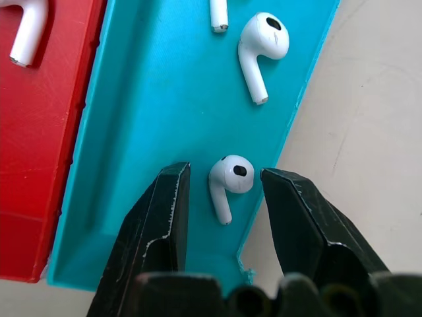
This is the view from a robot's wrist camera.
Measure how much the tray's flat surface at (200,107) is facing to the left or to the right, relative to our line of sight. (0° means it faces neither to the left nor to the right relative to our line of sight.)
right by 7°

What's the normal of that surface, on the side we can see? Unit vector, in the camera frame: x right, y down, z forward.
(0.15, 0.21, -0.97)

